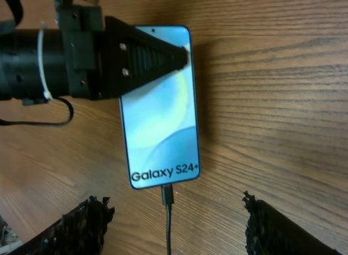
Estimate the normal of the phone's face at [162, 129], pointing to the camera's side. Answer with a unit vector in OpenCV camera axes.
[0.27, 0.12, -0.95]
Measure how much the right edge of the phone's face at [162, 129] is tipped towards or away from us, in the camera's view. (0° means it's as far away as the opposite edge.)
away by 13°
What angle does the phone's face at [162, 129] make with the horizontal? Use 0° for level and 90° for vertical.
53°
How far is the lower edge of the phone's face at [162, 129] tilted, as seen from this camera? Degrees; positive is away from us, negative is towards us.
7
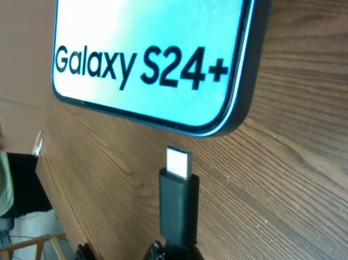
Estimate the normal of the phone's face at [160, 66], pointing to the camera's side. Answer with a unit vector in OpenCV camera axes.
[-0.65, -0.02, -0.76]
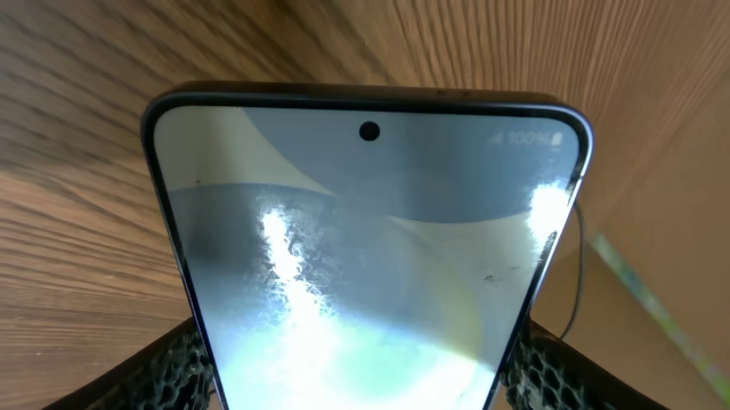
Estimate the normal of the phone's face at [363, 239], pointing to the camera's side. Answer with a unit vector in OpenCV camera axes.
[0.00, 0.49, -0.87]
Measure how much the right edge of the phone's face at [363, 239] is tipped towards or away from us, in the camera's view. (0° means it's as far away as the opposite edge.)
0°
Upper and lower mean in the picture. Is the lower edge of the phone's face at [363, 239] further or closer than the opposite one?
further
